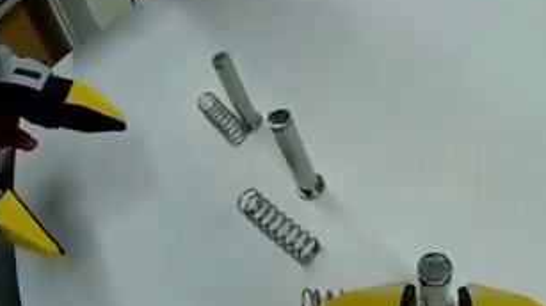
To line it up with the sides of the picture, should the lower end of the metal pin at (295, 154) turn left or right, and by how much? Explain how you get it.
Ends: lower (316, 197); upper (275, 110)
Result: turn it left by 25°
